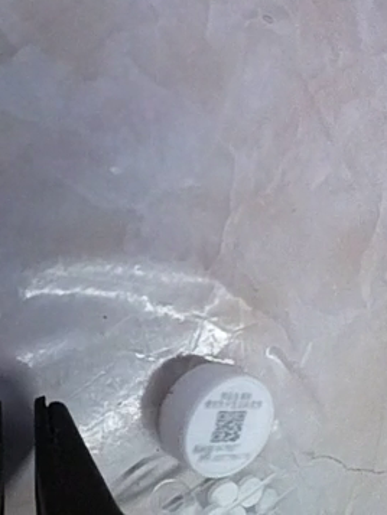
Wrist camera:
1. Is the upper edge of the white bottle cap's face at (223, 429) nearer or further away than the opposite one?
Nearer
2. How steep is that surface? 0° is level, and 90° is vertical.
7 degrees
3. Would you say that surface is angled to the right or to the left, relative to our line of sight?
To the right
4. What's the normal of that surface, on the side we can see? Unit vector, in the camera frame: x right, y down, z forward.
x=0.44, y=0.11, z=-0.89
